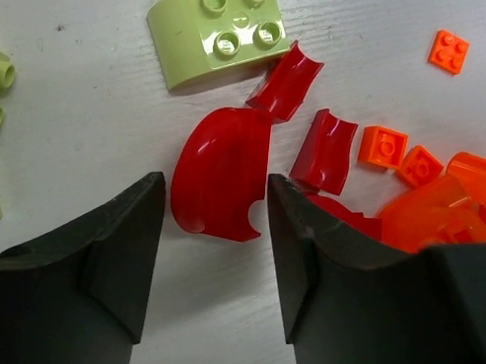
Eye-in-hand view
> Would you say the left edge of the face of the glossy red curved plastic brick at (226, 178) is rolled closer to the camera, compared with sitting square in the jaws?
Yes
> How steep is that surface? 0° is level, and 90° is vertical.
9 degrees
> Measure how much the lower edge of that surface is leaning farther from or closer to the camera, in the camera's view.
7 degrees farther from the camera
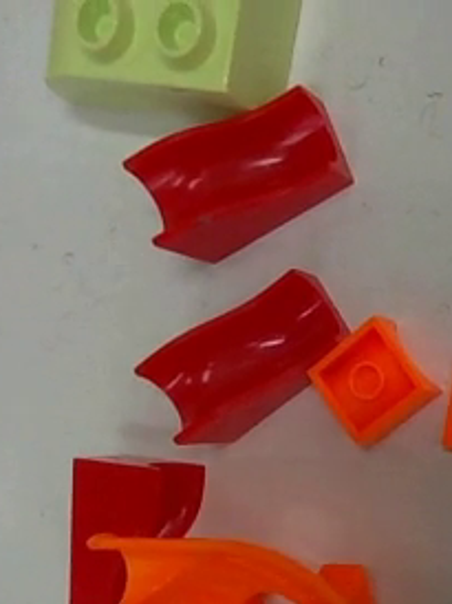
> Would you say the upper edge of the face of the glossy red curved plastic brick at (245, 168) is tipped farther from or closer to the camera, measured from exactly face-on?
Farther from the camera
